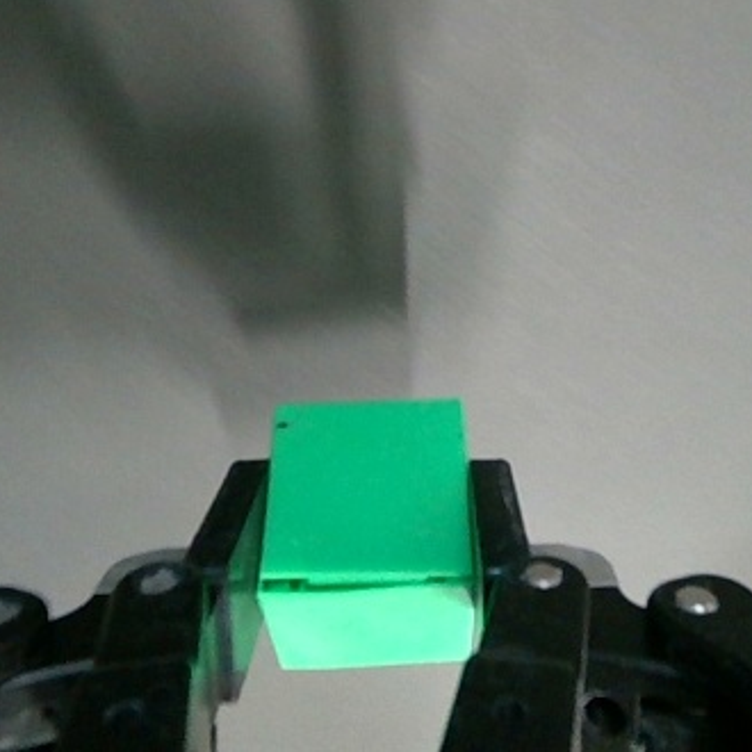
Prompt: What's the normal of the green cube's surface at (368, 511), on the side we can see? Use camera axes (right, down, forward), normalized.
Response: [-0.06, -0.62, -0.78]

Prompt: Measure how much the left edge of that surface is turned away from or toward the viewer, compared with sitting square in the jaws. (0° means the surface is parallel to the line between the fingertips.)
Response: 0 deg

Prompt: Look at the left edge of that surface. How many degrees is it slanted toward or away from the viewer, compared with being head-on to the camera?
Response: 5 deg away

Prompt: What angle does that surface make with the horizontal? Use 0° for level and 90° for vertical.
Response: 86 deg

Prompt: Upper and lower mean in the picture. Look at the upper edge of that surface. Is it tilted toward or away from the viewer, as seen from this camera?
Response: away

